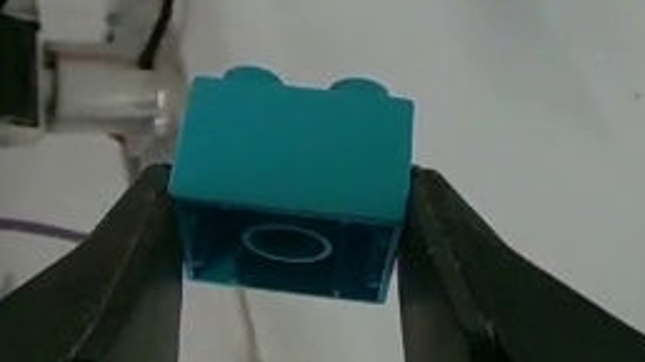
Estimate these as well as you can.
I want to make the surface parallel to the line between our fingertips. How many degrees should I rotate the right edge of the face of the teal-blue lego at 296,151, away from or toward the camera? turn it 2° toward the camera
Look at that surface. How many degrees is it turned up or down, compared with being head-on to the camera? 32° up
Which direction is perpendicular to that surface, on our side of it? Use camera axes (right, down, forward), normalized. x=0.05, y=-0.50, z=-0.87
